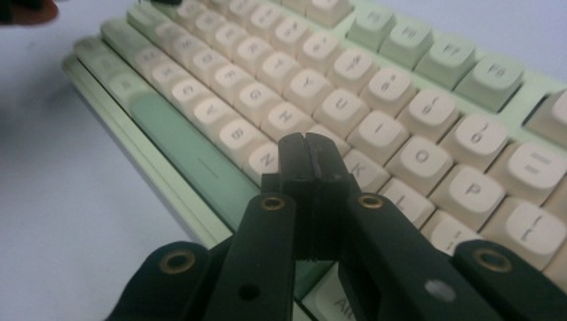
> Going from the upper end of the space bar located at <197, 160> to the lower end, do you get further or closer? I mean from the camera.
closer
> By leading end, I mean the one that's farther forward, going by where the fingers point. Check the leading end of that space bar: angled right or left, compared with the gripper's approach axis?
left
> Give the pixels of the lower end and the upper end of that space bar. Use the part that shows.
<251, 214> and <138, 100>
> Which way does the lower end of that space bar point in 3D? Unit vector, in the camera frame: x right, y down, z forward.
[0.70, 0.57, -0.44]
